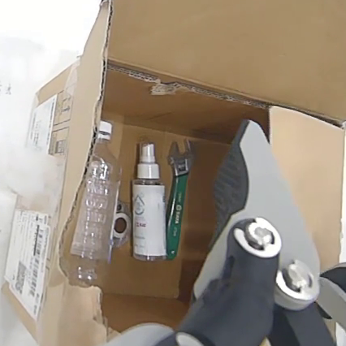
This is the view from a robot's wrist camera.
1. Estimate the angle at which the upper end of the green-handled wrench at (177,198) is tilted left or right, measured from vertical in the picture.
right by 6 degrees
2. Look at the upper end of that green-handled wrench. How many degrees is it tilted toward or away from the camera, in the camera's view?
away from the camera by 5 degrees
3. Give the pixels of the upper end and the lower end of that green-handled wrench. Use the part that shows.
(183,140) and (170,259)
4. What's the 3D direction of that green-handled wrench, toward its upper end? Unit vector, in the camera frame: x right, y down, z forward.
(0.12, -0.98, 0.15)
